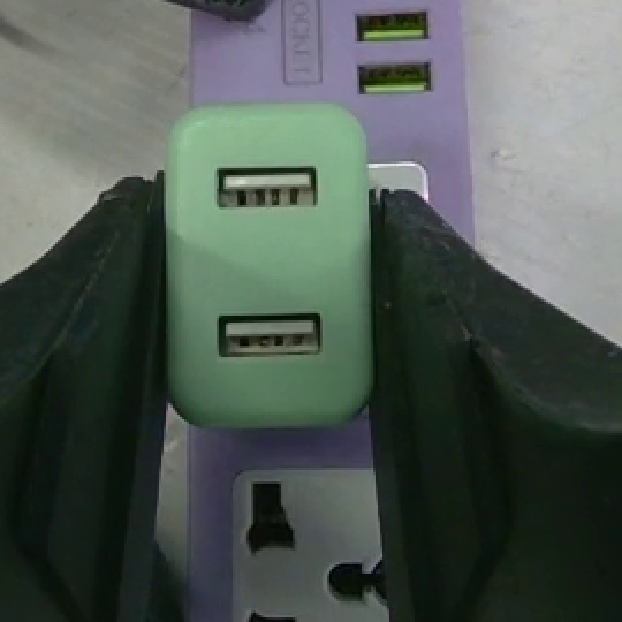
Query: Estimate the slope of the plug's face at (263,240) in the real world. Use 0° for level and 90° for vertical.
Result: 7°
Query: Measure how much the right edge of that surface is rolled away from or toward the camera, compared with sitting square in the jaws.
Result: 0°
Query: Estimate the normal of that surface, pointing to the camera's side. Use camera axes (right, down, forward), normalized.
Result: (0.03, 0.02, -1.00)
